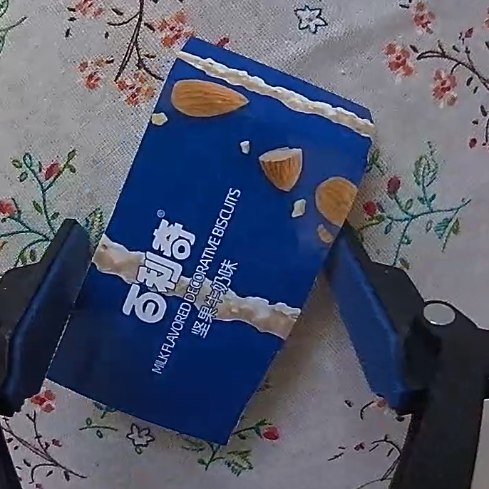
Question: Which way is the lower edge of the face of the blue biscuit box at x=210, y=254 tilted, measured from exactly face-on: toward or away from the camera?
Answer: Away from the camera

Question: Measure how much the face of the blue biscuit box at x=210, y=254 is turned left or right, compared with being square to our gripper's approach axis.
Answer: Left by 2°

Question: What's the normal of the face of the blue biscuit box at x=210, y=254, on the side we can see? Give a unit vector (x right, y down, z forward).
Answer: [0.06, 0.19, -0.98]

